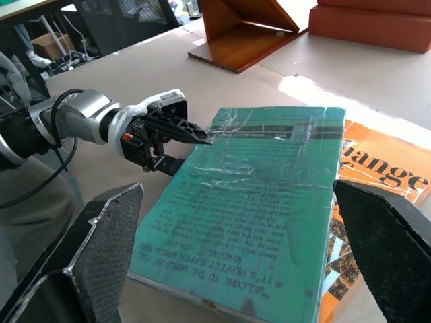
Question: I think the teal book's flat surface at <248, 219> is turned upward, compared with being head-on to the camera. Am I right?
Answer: yes

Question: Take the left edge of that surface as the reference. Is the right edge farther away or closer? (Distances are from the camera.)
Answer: closer

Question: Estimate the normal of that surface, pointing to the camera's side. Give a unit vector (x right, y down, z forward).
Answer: x=-0.29, y=-0.71, z=-0.65

